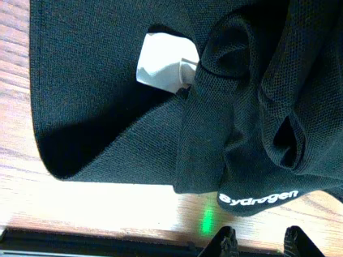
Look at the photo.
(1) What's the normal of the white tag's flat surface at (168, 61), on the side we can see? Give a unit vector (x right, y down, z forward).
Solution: [-0.18, 0.68, -0.71]
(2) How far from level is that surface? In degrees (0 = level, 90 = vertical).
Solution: 4°
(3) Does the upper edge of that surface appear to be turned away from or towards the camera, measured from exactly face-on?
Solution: Towards
